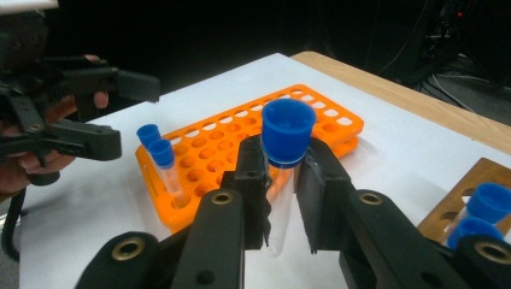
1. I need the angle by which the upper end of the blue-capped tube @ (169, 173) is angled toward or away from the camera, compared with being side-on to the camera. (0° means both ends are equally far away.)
49° toward
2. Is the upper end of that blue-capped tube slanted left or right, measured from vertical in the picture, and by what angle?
21° left
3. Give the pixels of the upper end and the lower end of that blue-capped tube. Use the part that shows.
(156, 140) and (182, 207)
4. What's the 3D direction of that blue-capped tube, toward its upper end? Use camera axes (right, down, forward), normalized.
x=0.00, y=-0.70, z=-0.71
